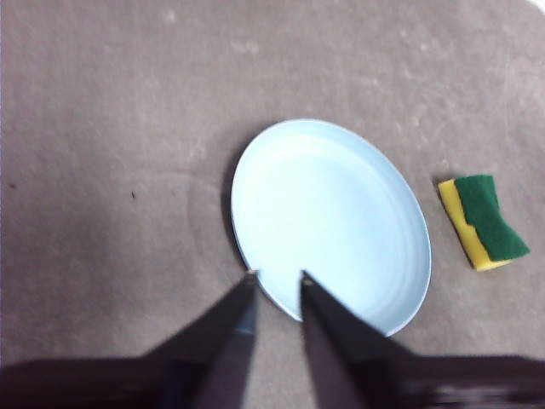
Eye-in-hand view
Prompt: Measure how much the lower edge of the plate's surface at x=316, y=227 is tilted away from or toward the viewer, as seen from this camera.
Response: Toward the viewer by 24 degrees.

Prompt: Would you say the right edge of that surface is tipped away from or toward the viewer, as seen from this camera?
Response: Away from the viewer.

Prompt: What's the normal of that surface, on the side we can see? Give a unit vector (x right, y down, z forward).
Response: [0.43, -0.40, -0.81]

